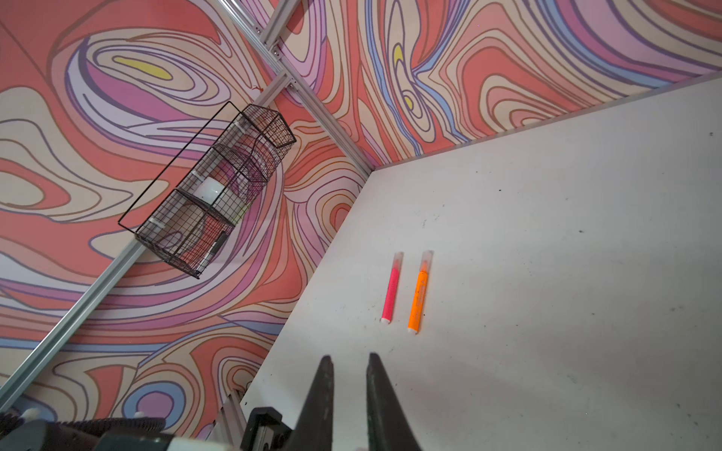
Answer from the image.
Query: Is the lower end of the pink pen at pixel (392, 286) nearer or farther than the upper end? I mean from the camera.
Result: Nearer
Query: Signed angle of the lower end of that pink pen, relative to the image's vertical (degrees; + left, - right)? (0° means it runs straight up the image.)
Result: 11
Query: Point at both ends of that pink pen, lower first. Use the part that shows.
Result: (385, 323) and (399, 251)
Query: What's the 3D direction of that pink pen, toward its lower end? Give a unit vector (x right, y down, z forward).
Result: [-0.25, 0.75, -0.61]
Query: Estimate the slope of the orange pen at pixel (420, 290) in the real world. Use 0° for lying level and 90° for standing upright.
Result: 2 degrees
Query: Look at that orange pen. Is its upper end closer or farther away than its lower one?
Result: Farther away
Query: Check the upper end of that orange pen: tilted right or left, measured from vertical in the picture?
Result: Right
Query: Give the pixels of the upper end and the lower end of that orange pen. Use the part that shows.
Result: (428, 250) and (412, 333)
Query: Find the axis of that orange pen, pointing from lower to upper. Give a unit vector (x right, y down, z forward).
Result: [0.32, -0.75, 0.58]
